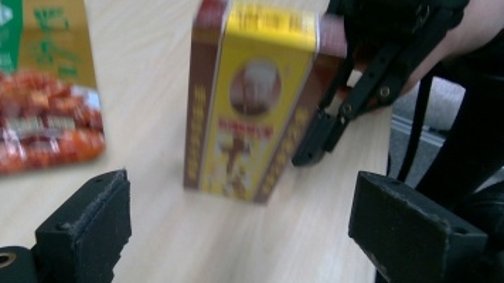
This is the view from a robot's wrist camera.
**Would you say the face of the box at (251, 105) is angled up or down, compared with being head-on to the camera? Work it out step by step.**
Normal (right, down, forward): (-0.10, 0.71, -0.70)
Result: Down.

